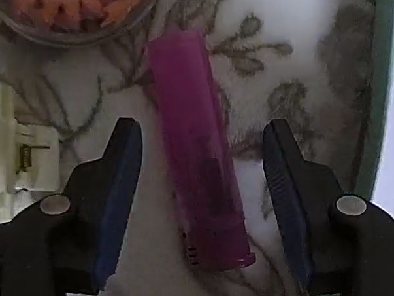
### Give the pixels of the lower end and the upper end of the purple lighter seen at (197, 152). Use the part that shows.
(223, 272) and (174, 31)

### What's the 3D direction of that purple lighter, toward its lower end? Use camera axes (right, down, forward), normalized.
(0.20, 0.98, 0.04)

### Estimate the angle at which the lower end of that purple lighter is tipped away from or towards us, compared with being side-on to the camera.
3° away from us

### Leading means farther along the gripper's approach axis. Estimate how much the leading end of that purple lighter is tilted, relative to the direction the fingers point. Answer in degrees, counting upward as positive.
60

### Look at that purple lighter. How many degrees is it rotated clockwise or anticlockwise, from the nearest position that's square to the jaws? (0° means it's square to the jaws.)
13° anticlockwise

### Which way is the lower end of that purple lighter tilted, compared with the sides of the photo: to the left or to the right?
to the right

